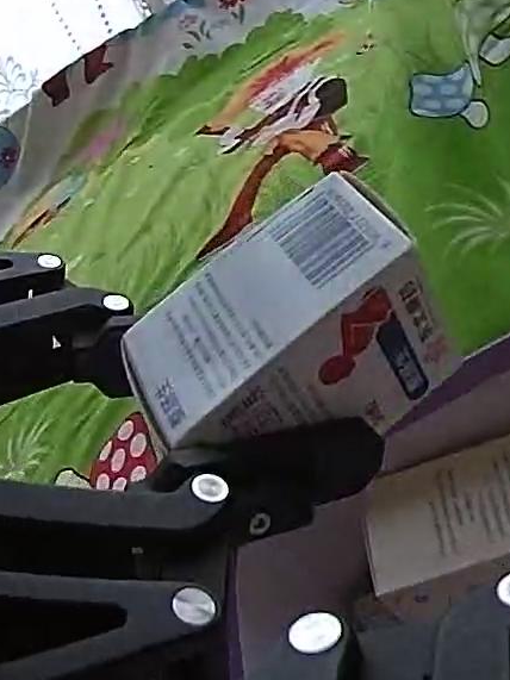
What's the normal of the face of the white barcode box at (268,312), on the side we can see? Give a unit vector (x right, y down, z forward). [-0.48, -0.58, -0.66]
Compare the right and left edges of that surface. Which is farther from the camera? Left.
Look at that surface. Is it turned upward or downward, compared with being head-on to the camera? Up.
